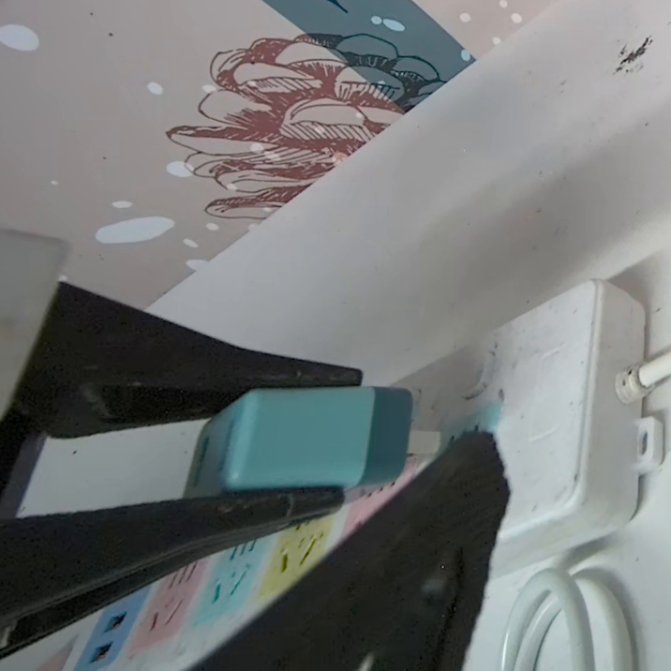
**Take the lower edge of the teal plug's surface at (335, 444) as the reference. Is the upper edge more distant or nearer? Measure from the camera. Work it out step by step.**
Normal (right, down, forward): [0.42, -0.25, -0.87]
Result: more distant

